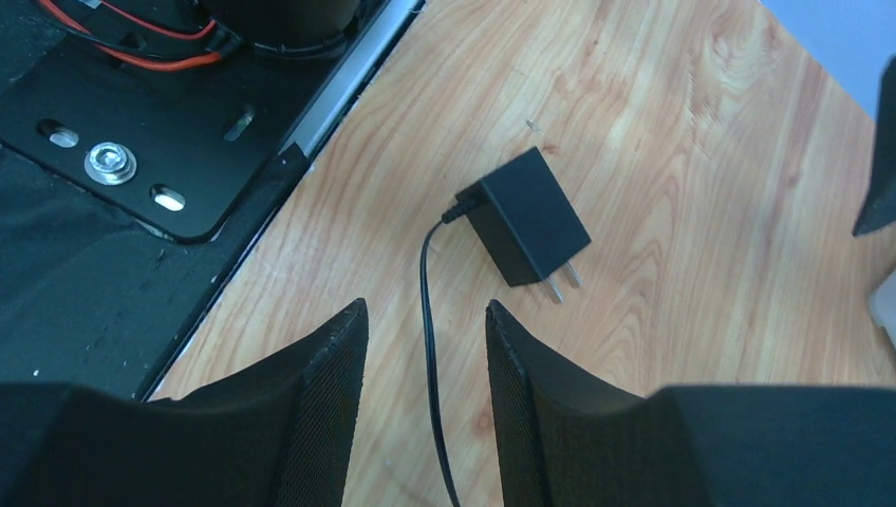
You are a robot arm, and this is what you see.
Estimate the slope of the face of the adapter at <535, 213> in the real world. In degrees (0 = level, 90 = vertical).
1°.

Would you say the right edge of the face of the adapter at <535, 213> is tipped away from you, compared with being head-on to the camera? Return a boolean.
True

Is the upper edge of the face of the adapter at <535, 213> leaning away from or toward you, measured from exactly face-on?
Away.

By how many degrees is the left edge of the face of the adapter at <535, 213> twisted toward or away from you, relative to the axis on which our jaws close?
23° toward.

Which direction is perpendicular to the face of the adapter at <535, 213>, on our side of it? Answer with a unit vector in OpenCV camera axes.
x=0.39, y=-0.15, z=-0.91

